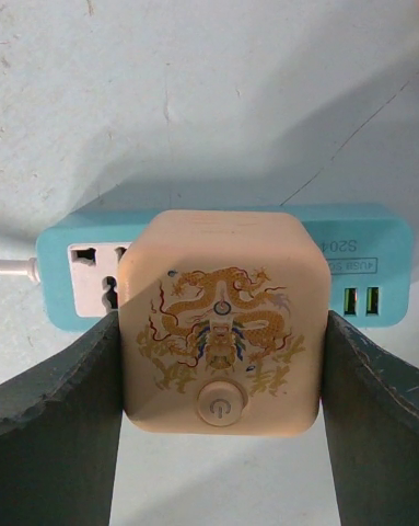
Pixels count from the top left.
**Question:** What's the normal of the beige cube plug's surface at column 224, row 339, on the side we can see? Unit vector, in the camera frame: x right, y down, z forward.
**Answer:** x=-0.03, y=0.24, z=-0.97

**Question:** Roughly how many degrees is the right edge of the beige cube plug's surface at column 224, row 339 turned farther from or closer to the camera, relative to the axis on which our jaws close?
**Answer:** 1° farther

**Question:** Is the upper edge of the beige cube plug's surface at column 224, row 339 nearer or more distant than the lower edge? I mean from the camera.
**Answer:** Nearer

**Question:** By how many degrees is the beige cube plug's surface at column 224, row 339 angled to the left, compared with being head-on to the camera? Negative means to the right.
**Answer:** 0

